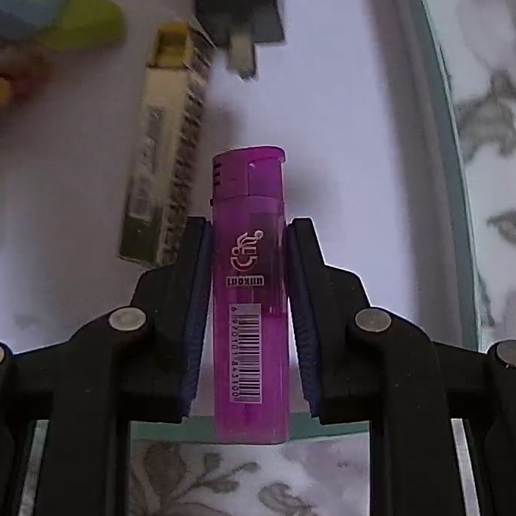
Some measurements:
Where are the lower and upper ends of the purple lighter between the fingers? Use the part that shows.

(248, 443) and (249, 146)

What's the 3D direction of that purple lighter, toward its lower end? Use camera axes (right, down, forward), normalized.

[0.00, 1.00, -0.09]

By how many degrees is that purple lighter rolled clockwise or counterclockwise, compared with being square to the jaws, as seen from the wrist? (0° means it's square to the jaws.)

0 degrees

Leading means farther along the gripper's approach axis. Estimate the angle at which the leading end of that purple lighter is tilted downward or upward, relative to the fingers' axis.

52 degrees upward

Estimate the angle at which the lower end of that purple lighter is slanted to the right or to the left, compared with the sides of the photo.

0 degrees

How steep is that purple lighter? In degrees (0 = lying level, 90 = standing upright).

10 degrees

